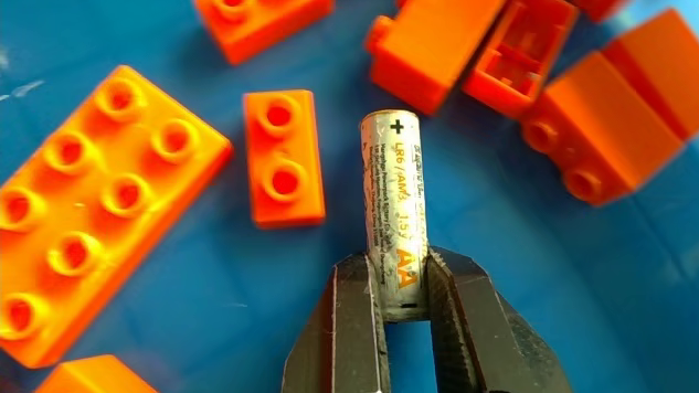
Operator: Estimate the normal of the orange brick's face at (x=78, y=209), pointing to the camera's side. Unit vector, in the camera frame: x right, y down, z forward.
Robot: (0.09, -0.29, -0.95)
